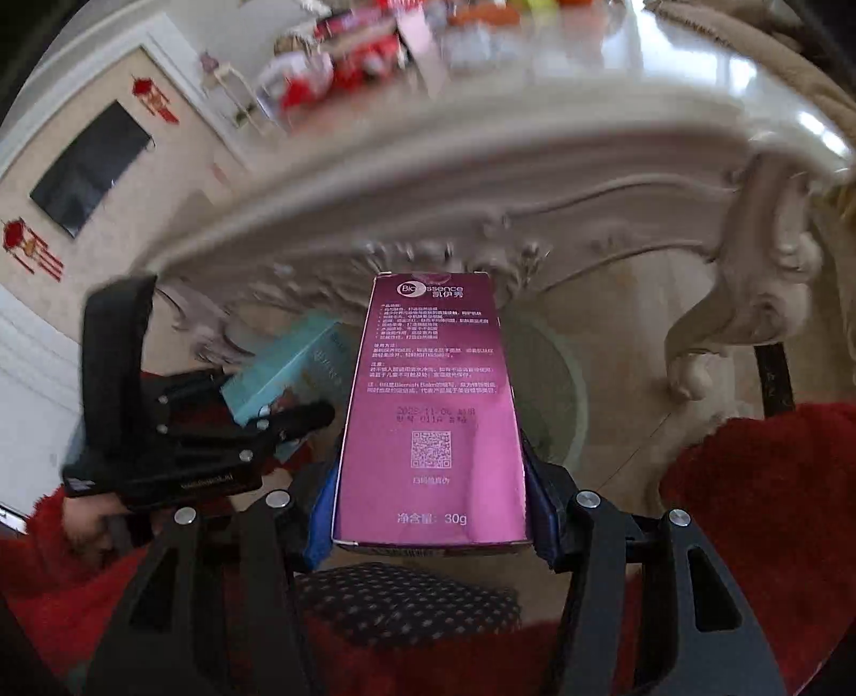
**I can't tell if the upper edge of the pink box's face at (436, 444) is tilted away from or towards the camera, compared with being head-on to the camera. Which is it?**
Away from the camera.

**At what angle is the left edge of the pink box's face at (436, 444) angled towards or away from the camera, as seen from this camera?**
0 deg.

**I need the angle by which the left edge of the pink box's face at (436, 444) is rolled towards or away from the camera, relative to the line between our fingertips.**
1 deg away from the camera.

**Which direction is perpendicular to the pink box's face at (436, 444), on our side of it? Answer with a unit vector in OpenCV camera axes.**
x=-0.03, y=-0.63, z=-0.78

